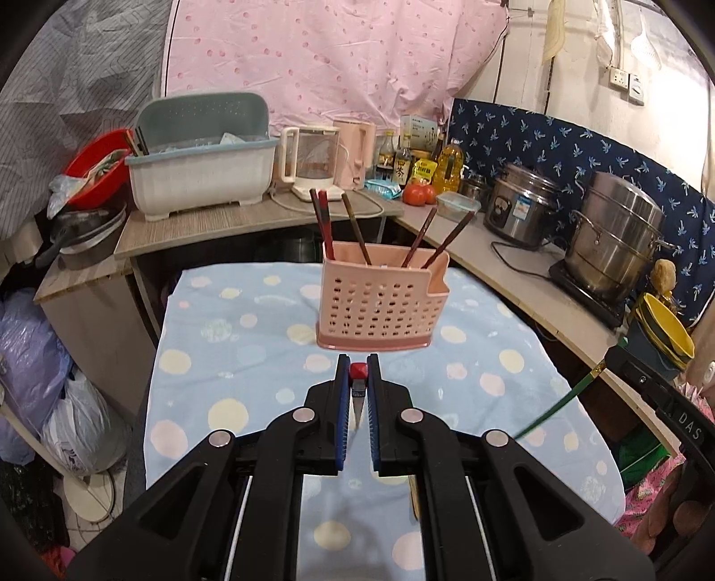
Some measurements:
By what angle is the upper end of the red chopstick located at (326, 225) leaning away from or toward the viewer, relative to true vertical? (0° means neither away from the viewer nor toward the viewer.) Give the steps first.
Ends: upper (322, 190); lower (331, 260)
Axis, lower to upper (right, down, forward): [-0.02, -0.60, -0.80]
Up: [0.15, -0.81, -0.57]
Result: toward the viewer by 18 degrees

